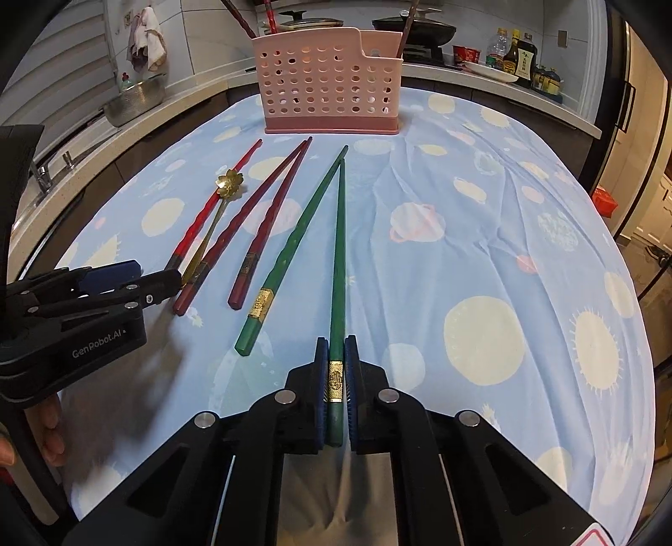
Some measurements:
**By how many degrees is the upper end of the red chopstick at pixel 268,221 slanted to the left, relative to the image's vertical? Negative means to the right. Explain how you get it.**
Ends: upper 311,136; lower 232,308
Result: -25

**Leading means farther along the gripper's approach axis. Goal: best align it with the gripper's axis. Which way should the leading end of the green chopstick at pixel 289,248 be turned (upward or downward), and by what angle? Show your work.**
Ends: upper 347,145; lower 240,354
Axis, lower to upper (right, down, forward): x=0.25, y=-0.75, z=0.61
Fingers: x=0.00, y=-0.22, z=0.98
Result: turn it 38° down

